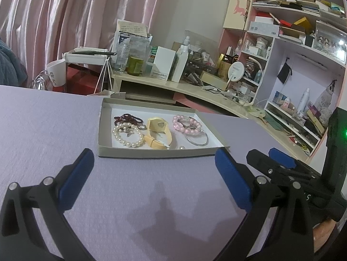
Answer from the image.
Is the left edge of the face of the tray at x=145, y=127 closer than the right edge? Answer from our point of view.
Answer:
yes
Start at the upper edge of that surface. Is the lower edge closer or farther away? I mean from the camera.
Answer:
closer
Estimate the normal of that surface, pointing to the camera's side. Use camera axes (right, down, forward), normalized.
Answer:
[0.32, -0.80, -0.51]
